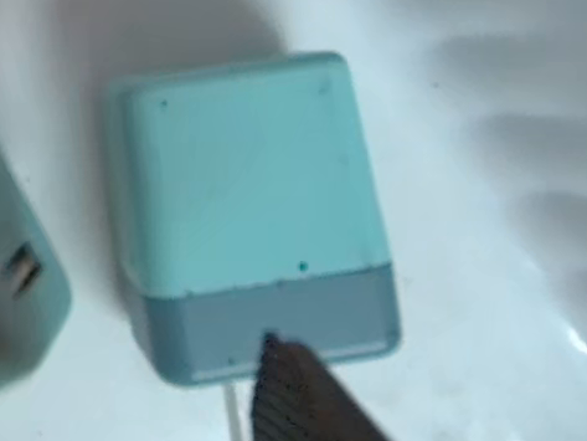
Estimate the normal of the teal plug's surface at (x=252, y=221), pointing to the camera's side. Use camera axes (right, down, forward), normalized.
x=0.37, y=0.14, z=-0.92
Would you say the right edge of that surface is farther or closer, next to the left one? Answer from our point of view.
farther
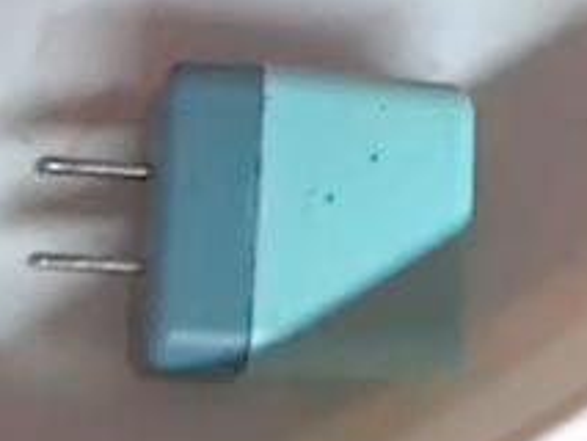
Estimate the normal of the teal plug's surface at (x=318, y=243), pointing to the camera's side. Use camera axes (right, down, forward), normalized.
x=0.17, y=-0.16, z=-0.97
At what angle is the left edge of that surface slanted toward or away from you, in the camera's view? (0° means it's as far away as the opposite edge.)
toward me by 11 deg
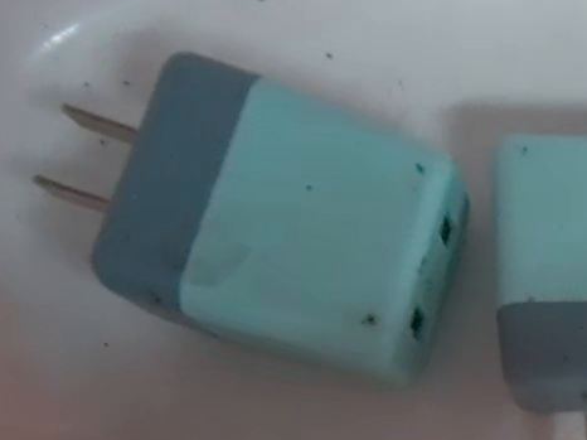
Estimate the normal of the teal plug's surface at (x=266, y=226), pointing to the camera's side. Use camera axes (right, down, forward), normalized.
x=-0.28, y=-0.35, z=-0.89
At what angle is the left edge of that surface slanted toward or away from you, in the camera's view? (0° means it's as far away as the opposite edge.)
away from me by 18 deg
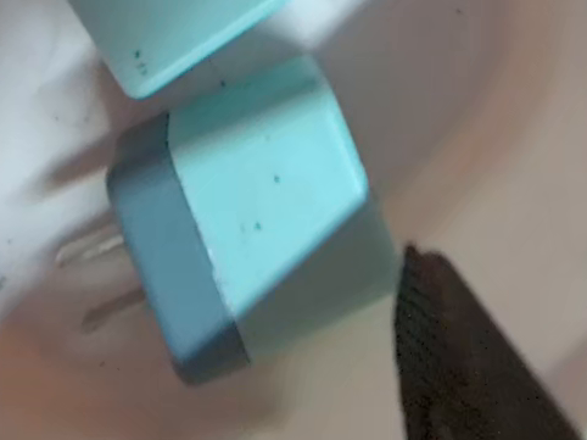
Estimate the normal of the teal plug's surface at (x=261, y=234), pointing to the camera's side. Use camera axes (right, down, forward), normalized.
x=0.12, y=0.36, z=-0.93
